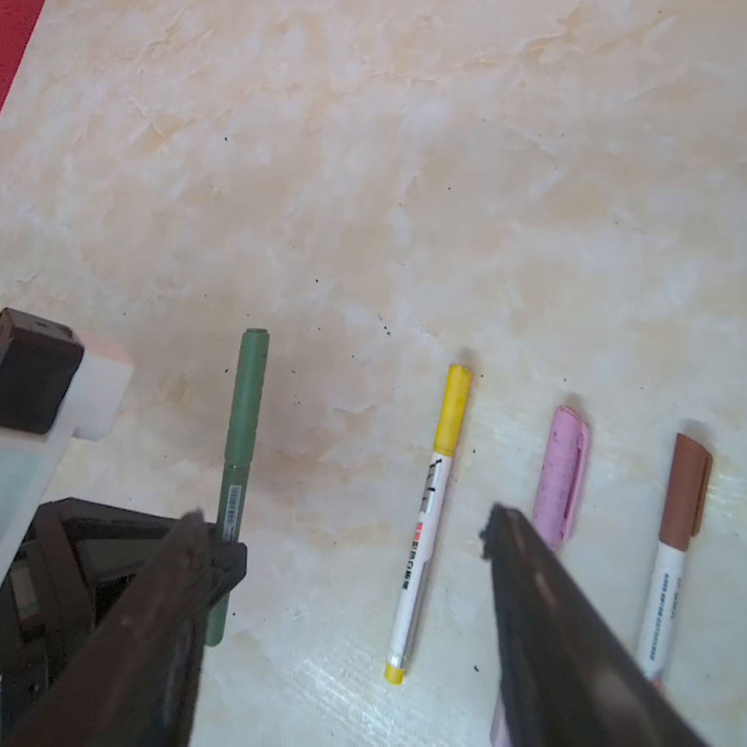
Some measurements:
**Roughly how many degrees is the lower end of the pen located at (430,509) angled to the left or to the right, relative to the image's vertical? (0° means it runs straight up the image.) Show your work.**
Ends: lower (390,682); upper (463,366)
Result: to the left by 13°

